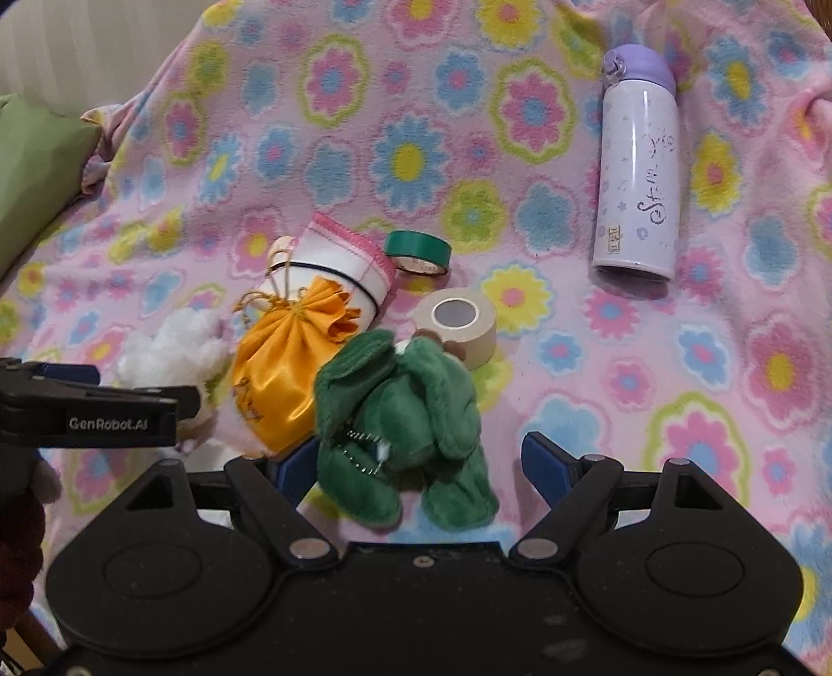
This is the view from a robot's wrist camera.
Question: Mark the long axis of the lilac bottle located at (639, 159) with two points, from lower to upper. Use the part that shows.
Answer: (631, 275) and (634, 44)

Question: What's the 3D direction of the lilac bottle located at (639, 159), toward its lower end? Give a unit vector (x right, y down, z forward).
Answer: [-0.15, 0.98, 0.10]

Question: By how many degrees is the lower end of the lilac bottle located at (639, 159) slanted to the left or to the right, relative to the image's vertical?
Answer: 1 degree left

